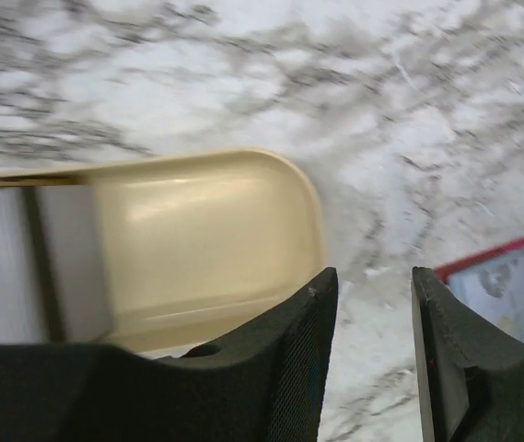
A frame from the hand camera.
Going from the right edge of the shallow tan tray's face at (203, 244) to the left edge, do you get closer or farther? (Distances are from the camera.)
Farther

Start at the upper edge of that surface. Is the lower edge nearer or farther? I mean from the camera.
Farther

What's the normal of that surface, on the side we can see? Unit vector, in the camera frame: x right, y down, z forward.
(-0.13, 0.09, -0.99)

